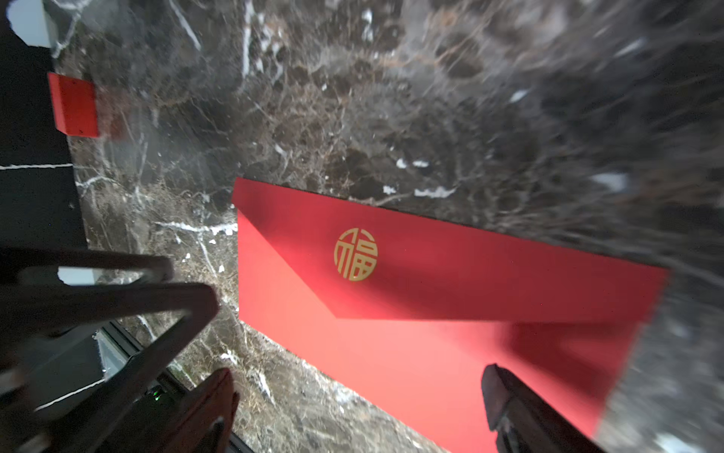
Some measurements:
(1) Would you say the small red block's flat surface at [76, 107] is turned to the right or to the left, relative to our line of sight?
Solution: To the right.
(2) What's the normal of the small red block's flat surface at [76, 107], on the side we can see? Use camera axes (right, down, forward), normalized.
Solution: [0.85, 0.33, -0.41]
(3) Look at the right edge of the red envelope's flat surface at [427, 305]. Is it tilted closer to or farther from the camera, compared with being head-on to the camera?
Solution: Closer to the camera.
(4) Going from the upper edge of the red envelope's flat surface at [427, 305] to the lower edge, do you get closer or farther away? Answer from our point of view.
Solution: Farther away.
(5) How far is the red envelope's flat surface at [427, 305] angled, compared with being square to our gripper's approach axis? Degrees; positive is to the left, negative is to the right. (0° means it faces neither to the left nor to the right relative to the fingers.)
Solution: 31
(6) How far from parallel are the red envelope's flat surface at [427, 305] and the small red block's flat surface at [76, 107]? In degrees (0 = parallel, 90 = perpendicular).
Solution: 88°.
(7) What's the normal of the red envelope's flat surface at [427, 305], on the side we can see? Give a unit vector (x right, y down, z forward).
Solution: [-0.50, 0.16, -0.85]
